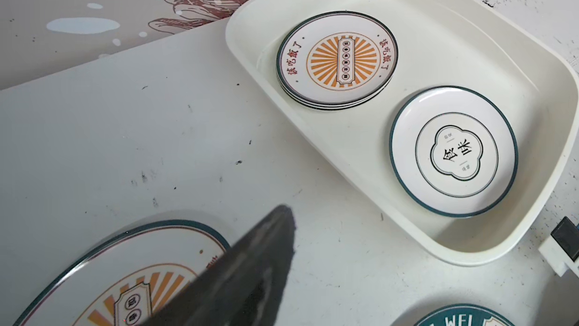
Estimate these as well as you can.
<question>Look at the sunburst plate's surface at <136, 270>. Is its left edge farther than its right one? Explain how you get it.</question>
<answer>Normal (right, down, forward): [-0.20, -0.46, -0.86]
Result: yep</answer>
